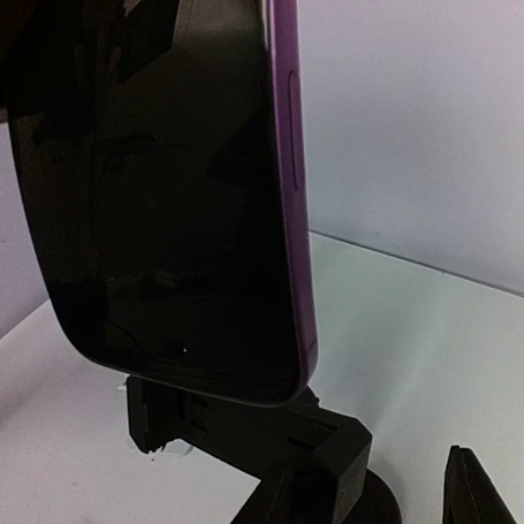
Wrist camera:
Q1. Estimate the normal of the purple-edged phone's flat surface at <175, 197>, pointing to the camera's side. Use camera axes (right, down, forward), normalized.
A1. [-0.42, 0.36, -0.83]

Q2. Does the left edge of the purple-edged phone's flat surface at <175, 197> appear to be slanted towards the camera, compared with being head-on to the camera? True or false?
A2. false

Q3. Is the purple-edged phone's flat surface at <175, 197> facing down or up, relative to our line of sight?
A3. down

